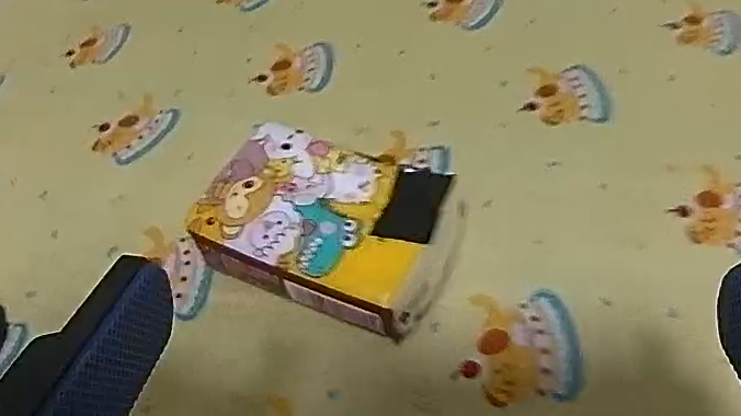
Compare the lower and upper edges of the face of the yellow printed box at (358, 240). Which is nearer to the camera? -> Lower.
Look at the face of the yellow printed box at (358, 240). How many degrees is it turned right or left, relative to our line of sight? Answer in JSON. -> {"direction": "left", "degrees": 10}
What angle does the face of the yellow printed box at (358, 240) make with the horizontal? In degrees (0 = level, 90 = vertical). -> 1 degree.
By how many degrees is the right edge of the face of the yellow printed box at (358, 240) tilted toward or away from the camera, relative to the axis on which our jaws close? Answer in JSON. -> {"direction": "toward", "degrees": 3}
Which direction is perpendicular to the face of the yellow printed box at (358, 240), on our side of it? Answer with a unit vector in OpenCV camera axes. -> [-0.12, -0.65, -0.75]
